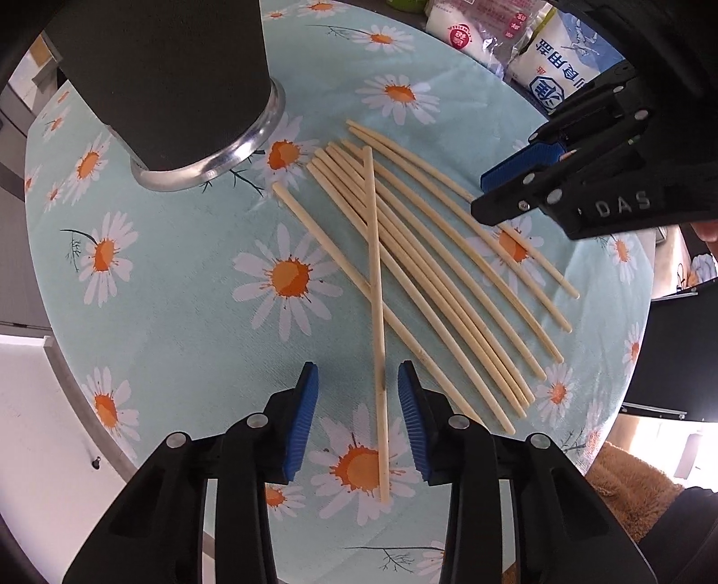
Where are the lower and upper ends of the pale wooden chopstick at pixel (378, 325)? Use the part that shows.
(384, 503) and (366, 146)

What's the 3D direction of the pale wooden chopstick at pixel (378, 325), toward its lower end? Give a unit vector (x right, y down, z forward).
(0.05, 0.99, -0.14)

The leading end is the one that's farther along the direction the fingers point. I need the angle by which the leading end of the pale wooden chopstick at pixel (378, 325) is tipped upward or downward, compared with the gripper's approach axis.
upward by 68 degrees

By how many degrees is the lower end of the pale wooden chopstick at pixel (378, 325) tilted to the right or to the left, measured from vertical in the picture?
to the right by 3 degrees

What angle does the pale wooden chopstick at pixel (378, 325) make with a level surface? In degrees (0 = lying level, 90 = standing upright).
1 degree

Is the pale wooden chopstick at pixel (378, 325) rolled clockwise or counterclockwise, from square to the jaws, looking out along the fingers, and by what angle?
counterclockwise by 3 degrees

